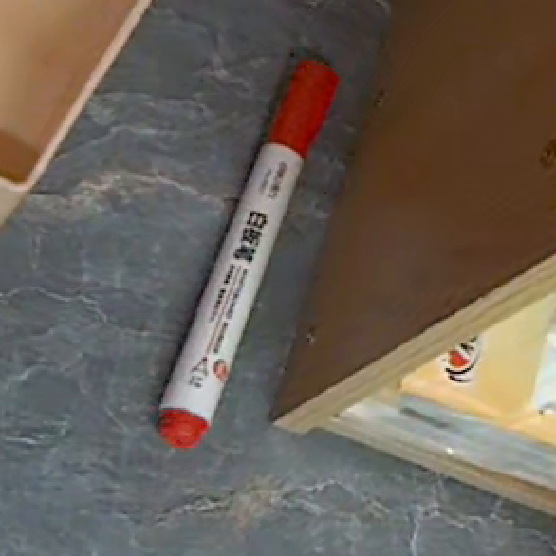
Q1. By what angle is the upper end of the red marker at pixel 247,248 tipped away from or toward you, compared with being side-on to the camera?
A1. 26° away.

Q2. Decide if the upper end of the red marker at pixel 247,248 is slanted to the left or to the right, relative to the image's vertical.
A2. Right.

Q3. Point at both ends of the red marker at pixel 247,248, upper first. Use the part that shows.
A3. 318,60 and 173,445

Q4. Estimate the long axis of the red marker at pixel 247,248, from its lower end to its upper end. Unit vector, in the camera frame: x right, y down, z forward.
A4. x=0.30, y=-0.86, z=0.42

